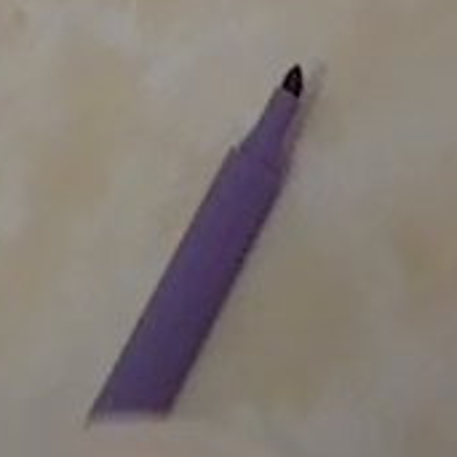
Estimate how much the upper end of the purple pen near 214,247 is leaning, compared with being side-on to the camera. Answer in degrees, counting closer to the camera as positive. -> -4
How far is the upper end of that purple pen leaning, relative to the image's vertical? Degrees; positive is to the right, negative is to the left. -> 28
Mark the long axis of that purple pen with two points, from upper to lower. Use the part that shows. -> 307,70 and 115,436
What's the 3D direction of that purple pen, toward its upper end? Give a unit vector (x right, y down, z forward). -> x=0.52, y=-0.85, z=0.09
